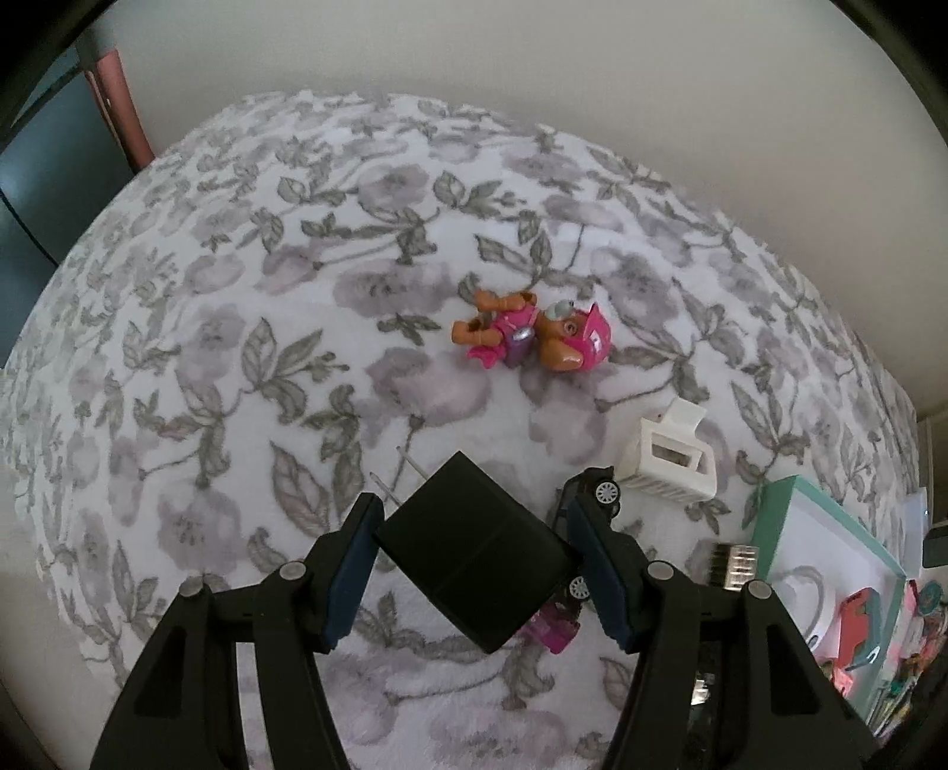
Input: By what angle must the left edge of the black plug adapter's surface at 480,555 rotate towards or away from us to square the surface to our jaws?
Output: Turn it 2° towards us.
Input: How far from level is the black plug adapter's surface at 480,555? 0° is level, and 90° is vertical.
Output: 4°.
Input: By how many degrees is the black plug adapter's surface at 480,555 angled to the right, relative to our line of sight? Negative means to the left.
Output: 0
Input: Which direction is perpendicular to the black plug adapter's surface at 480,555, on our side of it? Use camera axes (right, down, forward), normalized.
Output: [-0.01, -0.40, -0.92]
